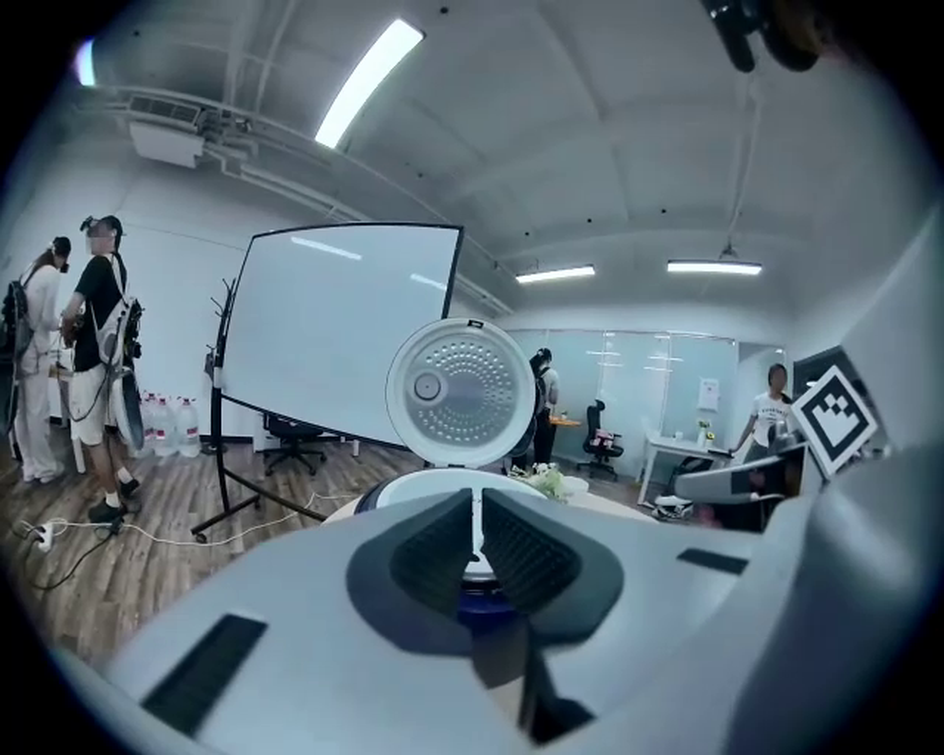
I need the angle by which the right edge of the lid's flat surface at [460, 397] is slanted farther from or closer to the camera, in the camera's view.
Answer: 11° farther from the camera.
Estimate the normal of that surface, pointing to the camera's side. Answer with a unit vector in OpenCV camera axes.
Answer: x=0.24, y=-0.05, z=-0.97
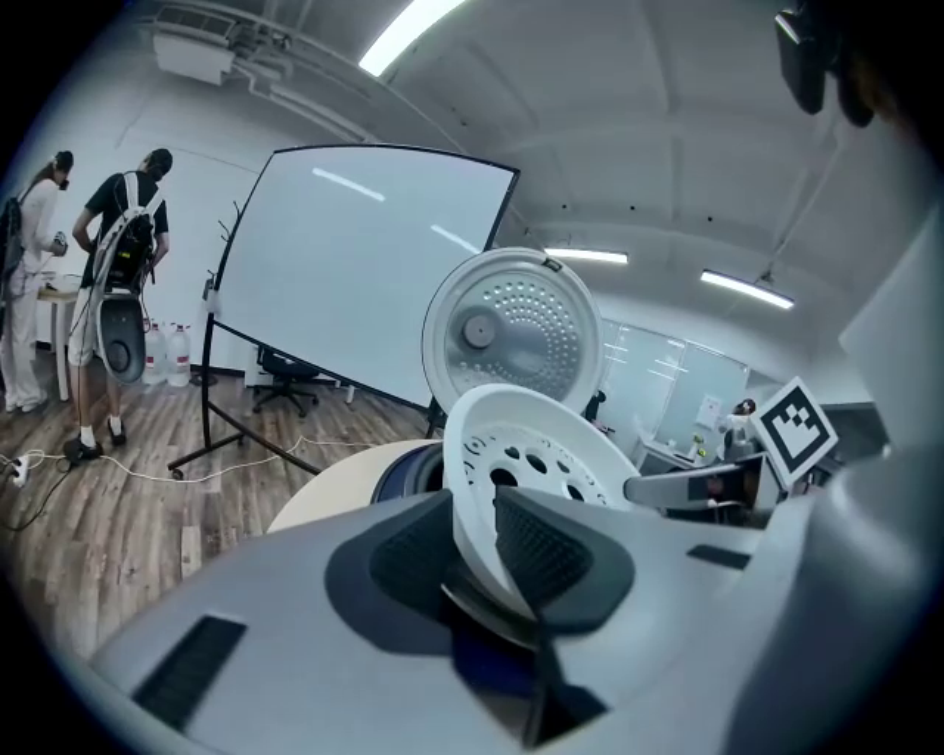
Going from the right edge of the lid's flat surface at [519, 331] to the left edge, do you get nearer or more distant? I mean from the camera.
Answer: Nearer.
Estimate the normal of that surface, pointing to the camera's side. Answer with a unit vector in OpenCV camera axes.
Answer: x=0.24, y=0.15, z=-0.96
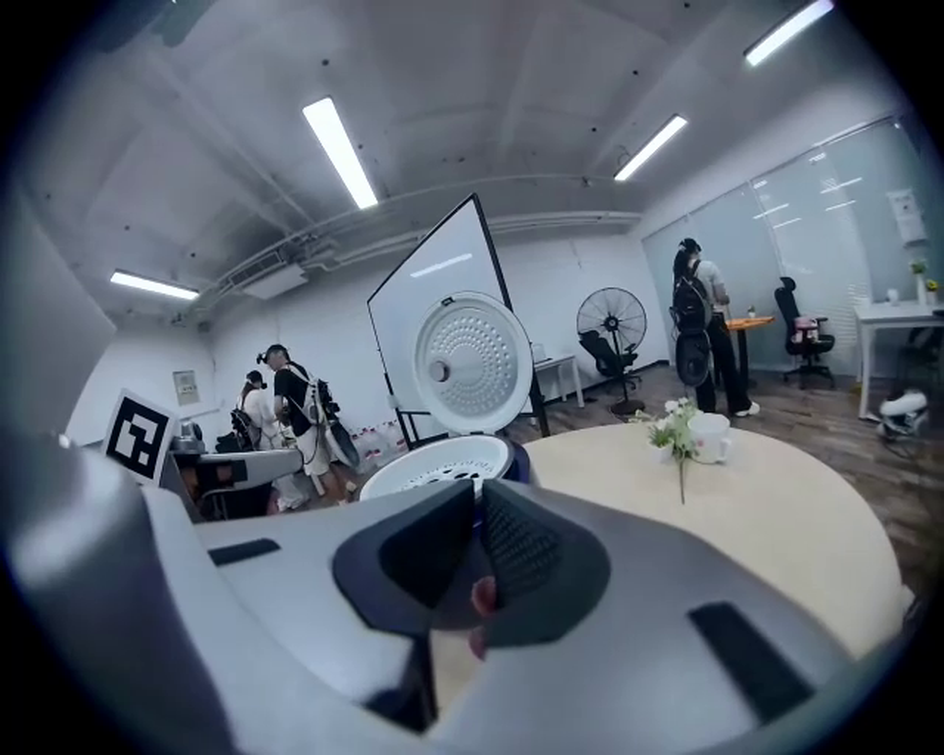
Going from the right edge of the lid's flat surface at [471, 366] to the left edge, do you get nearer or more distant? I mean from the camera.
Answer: More distant.
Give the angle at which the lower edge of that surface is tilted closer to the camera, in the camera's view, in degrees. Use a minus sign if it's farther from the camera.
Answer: -8
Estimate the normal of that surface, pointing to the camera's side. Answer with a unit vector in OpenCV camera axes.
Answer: x=-0.52, y=0.16, z=-0.84
